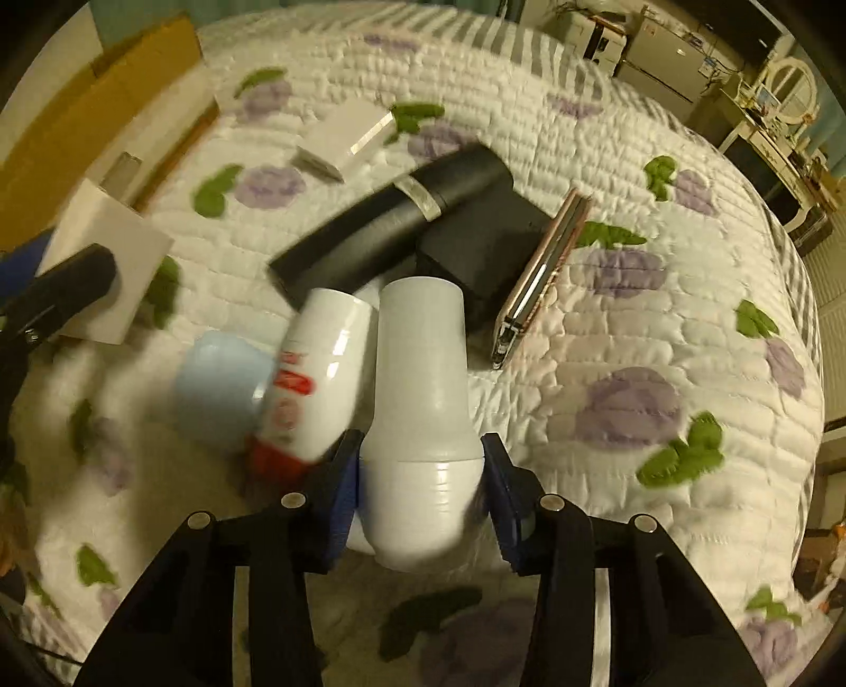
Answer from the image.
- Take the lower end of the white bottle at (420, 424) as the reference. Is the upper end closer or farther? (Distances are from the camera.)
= farther
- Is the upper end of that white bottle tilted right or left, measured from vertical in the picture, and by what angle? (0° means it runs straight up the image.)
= 1 degree right
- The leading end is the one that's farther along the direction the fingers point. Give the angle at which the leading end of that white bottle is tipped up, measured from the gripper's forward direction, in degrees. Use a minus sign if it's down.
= 51
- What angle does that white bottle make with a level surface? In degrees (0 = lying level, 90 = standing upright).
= 10 degrees
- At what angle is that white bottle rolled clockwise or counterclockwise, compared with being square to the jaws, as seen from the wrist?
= 1 degree clockwise
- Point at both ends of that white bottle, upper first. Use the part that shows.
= (422, 277) and (418, 571)
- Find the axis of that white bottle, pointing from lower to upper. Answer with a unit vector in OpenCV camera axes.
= (0.01, -0.89, 0.45)
